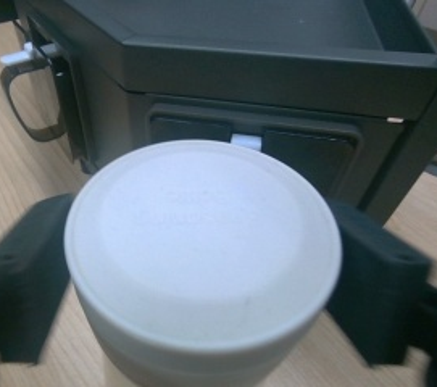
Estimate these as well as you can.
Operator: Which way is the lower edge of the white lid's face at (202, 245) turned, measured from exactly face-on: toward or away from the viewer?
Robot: toward
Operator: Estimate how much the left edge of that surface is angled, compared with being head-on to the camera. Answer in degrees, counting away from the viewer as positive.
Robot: -6
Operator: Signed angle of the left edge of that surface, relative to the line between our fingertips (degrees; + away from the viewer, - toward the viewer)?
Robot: 1
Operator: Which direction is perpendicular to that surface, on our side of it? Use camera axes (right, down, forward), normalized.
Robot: x=0.12, y=-0.69, z=-0.71
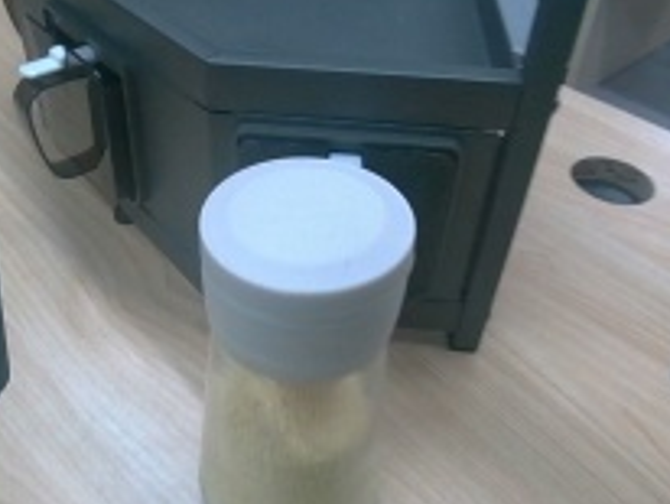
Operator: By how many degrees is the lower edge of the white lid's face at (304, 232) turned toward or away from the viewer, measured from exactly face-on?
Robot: 49° toward
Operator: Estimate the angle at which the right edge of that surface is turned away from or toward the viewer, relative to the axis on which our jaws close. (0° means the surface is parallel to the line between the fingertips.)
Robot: 1° toward
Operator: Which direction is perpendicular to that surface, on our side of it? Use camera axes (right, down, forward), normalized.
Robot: x=0.04, y=-0.74, z=-0.67
